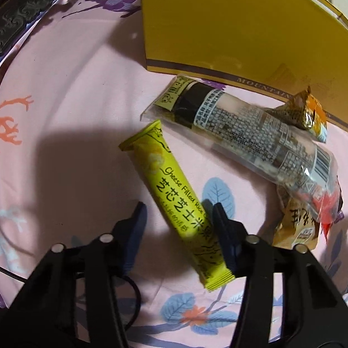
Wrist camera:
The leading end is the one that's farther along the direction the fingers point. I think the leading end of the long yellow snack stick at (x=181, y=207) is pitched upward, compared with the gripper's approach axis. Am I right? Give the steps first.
Ends: upper (x=140, y=127); lower (x=224, y=284)
Axis, lower to upper (right, down, forward): (-0.46, -0.89, 0.04)
Fingers: (0.01, -0.33, 0.95)
Result: Yes
